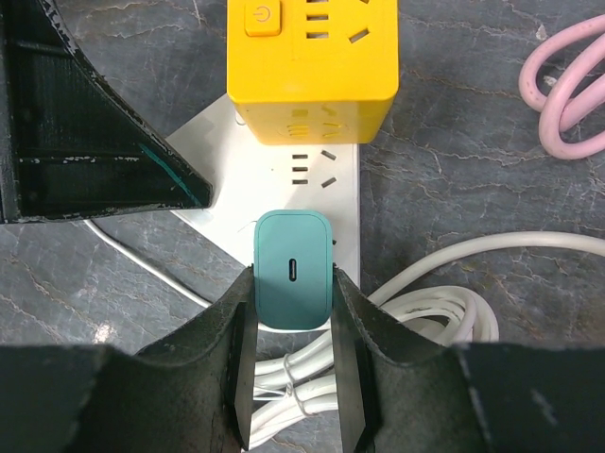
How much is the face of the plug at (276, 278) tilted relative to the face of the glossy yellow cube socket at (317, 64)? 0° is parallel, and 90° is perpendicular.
3°

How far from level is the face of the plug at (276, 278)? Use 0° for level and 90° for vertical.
16°

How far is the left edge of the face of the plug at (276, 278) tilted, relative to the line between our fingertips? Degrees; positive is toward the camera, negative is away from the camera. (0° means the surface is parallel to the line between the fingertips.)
-2

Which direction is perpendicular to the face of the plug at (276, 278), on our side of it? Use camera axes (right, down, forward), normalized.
x=-0.03, y=0.04, z=-1.00

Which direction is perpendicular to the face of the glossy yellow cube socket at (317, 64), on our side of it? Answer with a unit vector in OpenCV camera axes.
x=-0.05, y=-0.01, z=-1.00

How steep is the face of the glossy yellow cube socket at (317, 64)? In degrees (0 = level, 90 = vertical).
15°

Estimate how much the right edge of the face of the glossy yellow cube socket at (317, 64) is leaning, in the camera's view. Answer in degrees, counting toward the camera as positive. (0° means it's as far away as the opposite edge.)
1

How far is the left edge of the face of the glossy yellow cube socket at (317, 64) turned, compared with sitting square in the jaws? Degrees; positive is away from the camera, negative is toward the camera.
3

